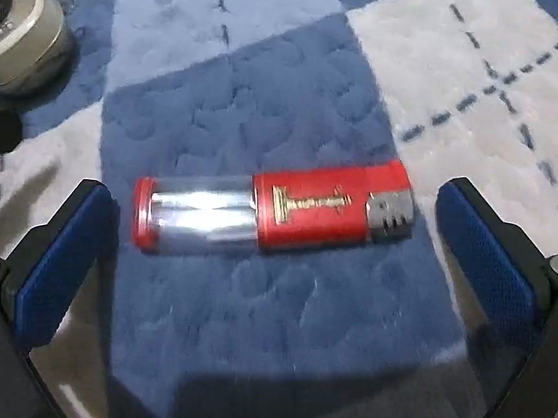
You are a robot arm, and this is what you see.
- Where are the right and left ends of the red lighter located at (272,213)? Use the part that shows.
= (414,192) and (130,222)
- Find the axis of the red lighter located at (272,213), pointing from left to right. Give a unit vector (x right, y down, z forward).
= [0.99, -0.11, -0.04]
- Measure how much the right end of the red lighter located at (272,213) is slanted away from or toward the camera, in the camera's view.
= 4° toward the camera
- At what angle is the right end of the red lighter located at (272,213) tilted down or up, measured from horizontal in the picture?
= 6° up
